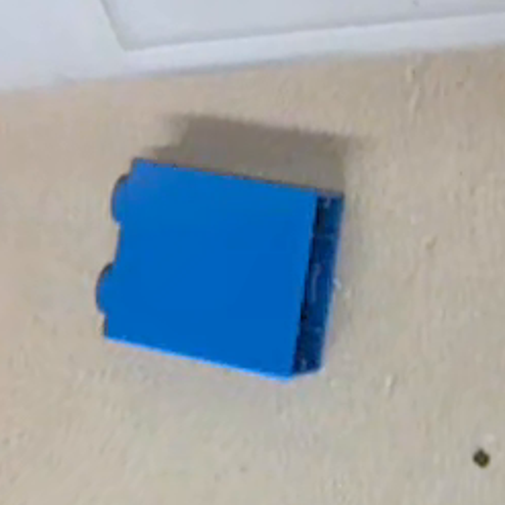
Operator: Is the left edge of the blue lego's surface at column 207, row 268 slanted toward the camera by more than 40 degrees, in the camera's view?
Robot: no
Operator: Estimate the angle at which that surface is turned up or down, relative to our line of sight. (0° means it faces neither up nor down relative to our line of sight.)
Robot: up by 1 degree
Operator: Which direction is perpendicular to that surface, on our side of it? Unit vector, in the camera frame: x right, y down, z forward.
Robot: (-0.39, -0.02, -0.92)
